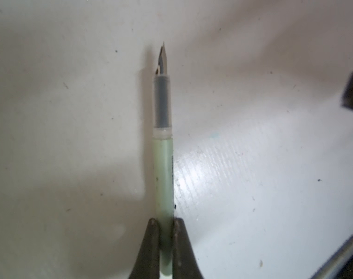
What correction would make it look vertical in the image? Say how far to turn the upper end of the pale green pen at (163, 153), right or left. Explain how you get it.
Ends: upper (159, 43); lower (167, 275)
Result: turn it 2° right

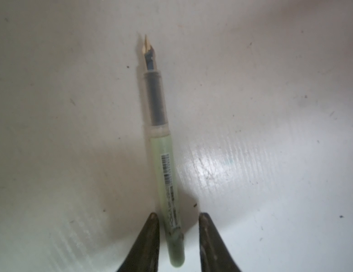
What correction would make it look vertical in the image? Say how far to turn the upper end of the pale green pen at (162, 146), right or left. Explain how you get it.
Ends: upper (146, 35); lower (178, 266)
Result: turn it 8° right

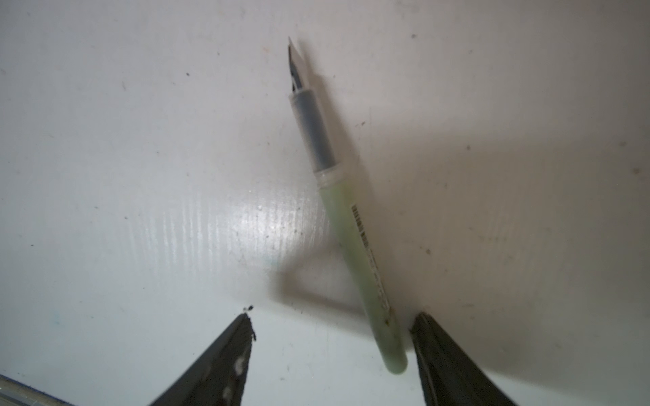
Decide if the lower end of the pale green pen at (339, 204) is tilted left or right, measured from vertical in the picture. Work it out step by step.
Ends: lower (400, 373); upper (282, 43)
Result: right

